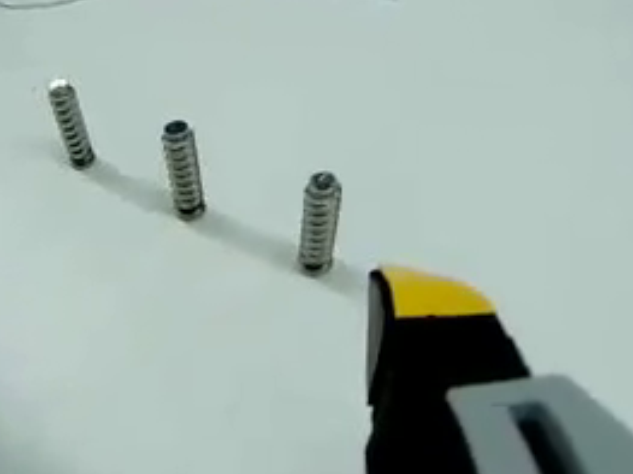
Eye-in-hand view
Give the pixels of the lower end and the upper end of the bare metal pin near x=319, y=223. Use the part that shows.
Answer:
x=312, y=275 and x=325, y=172
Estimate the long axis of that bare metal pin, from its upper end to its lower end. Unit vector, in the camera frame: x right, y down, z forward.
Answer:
(-0.06, 0.61, 0.79)
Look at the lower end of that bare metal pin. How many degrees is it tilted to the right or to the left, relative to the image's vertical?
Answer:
left by 7 degrees
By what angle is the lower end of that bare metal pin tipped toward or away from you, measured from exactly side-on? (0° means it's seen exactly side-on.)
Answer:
away by 51 degrees
